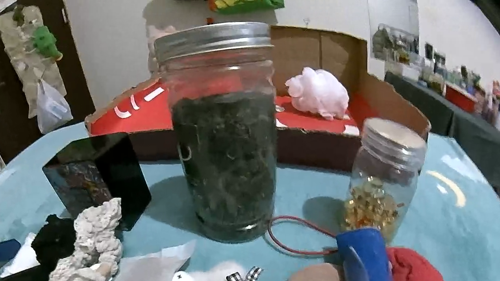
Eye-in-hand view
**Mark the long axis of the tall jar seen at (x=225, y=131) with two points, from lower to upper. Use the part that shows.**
(x=234, y=242) and (x=212, y=23)

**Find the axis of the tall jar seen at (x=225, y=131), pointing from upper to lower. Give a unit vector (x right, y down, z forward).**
(0.02, 0.91, 0.41)

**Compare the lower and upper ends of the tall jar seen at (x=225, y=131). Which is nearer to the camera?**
upper

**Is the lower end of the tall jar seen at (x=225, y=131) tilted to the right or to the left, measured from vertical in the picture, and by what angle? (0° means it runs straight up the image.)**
right by 6°

